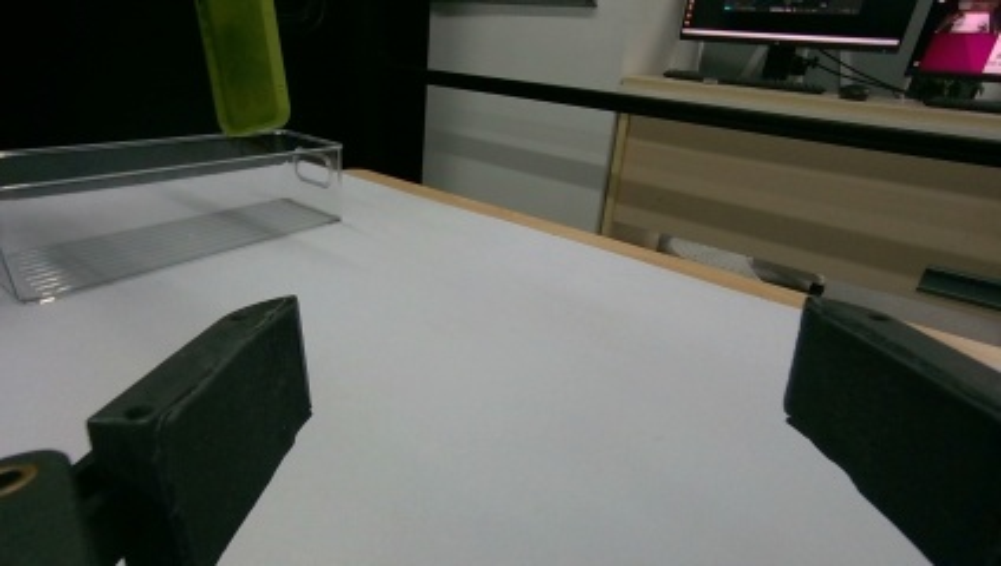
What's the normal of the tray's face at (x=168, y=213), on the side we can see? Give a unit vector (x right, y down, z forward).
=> x=0.82, y=0.36, z=-0.45
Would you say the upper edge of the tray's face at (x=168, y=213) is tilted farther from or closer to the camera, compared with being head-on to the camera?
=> Closer
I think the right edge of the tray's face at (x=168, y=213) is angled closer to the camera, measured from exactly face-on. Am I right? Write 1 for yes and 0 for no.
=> 0
